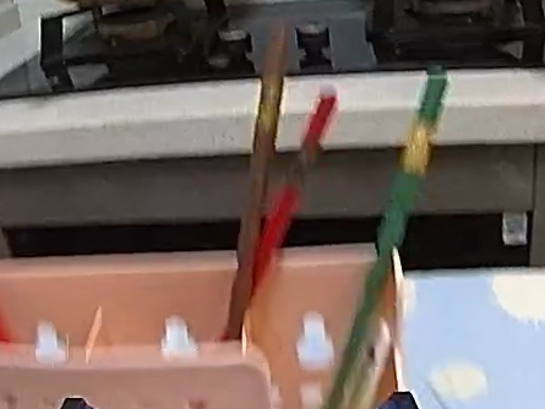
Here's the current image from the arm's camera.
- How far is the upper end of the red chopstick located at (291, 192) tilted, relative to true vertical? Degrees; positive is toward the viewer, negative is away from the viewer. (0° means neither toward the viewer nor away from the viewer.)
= -18
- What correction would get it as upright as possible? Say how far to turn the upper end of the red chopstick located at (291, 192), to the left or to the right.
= Turn it left by 28 degrees
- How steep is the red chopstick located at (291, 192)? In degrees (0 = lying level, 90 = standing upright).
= 58 degrees
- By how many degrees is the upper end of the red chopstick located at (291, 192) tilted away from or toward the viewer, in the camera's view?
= Toward by 6 degrees
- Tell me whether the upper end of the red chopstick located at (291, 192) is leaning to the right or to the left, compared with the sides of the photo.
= Right
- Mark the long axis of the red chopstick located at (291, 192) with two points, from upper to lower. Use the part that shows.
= (332, 90) and (248, 294)
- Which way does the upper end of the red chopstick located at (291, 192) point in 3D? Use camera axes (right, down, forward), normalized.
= x=0.38, y=-0.92, z=-0.13
